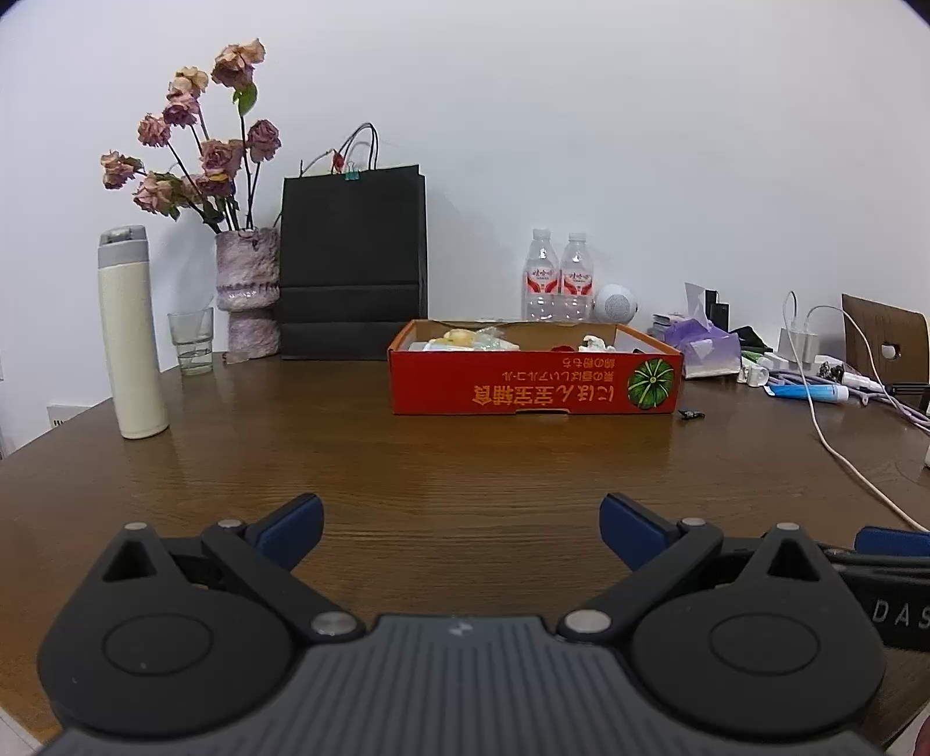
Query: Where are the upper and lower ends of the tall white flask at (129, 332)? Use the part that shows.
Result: (123, 226) and (148, 436)
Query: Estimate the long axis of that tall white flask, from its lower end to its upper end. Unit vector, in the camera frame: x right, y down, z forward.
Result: (0.02, -0.96, -0.28)
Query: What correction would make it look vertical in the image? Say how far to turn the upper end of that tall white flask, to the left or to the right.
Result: Turn it right by 7°
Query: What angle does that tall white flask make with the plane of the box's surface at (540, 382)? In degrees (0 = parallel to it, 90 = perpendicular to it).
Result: 2°
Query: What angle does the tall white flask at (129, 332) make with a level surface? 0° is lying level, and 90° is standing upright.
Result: 89°
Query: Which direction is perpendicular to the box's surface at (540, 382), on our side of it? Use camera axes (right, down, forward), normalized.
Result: (0.01, 0.31, -0.95)
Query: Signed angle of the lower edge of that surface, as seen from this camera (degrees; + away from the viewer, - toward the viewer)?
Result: 19
